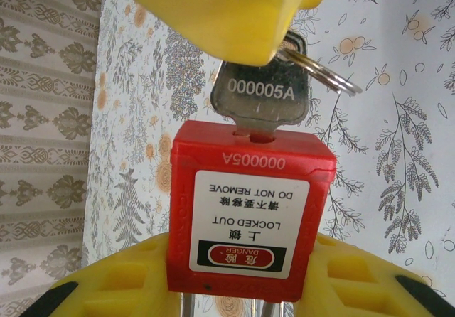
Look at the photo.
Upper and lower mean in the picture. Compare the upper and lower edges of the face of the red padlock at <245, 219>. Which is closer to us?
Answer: the upper edge
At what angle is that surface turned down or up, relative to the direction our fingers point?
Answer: 7 degrees up
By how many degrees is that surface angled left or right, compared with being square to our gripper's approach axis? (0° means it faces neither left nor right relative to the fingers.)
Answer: 0 degrees
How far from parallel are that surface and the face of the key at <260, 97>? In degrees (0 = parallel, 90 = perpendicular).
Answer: 6 degrees
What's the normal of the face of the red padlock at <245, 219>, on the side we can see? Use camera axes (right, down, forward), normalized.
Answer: x=-0.02, y=0.37, z=-0.93
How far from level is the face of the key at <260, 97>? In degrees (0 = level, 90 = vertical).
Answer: 42 degrees
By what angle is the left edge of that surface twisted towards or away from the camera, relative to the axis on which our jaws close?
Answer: 4 degrees away from the camera
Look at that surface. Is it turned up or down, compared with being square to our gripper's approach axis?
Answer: up
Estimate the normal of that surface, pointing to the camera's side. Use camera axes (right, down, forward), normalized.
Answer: x=-0.09, y=0.29, z=-0.95
